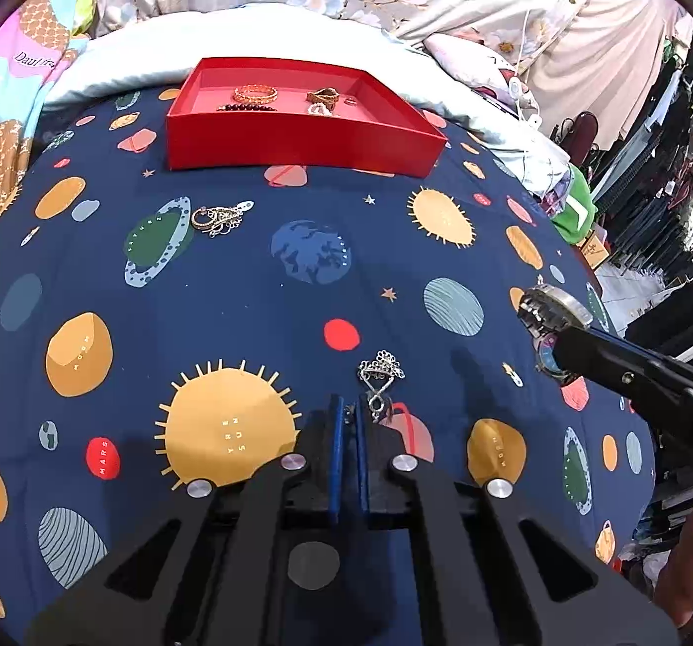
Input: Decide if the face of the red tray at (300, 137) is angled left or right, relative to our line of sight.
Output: right
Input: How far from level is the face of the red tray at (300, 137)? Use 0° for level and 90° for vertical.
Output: 89°
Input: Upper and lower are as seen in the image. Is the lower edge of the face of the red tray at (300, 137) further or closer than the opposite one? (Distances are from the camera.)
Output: further
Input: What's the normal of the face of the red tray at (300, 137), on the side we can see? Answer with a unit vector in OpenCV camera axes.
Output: (0.27, 0.88, -0.40)
